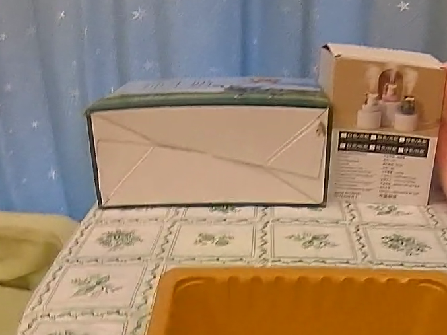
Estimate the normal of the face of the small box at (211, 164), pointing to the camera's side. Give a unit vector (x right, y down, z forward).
[-0.06, 0.28, -0.96]
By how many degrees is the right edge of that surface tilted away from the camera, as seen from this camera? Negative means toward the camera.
-5
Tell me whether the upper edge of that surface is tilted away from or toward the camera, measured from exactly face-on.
toward the camera
